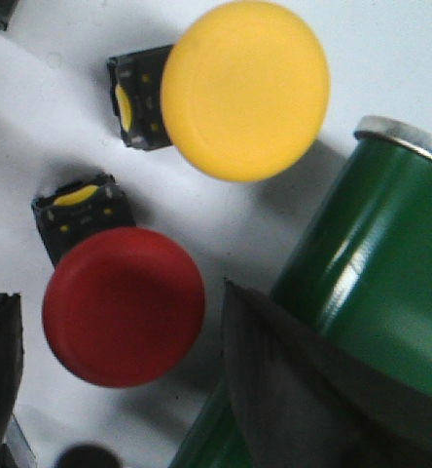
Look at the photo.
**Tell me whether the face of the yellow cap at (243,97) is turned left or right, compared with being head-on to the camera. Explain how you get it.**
Normal (right, down, forward): x=0.37, y=0.27, z=-0.89
Result: Right

